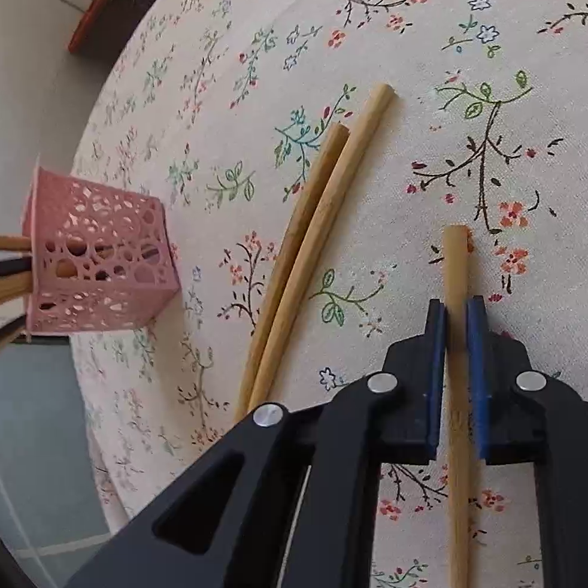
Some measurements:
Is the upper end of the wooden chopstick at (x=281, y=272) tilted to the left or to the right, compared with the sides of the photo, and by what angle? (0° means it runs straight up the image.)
19° to the right
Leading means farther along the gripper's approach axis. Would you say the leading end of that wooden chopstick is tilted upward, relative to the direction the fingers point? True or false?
True
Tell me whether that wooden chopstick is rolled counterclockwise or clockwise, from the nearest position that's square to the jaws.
Clockwise
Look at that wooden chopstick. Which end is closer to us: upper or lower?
The upper end
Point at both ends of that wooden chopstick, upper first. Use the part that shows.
(x=343, y=124) and (x=238, y=424)
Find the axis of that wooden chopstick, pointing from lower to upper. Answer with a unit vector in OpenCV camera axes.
x=0.34, y=-0.88, z=-0.33
